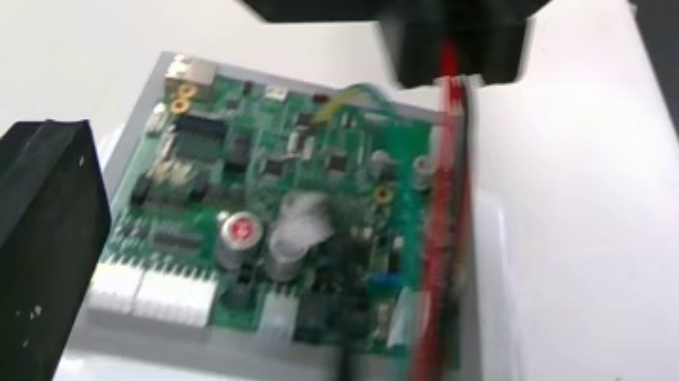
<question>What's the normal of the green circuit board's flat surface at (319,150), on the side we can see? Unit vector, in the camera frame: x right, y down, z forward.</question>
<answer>(0.18, -0.63, -0.75)</answer>
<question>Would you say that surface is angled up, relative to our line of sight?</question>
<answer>Yes.</answer>
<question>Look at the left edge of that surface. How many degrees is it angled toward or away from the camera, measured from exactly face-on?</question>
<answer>Toward by 13°.</answer>
